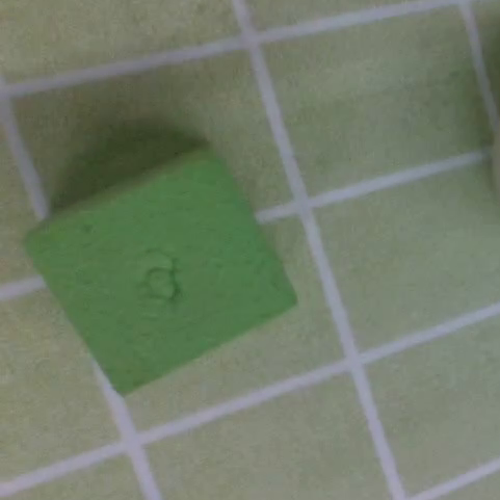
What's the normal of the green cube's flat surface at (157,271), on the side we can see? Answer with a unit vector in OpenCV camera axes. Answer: [0.01, 0.12, -0.99]
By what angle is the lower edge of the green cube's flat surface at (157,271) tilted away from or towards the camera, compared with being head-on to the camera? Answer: Away from the camera by 8 degrees.
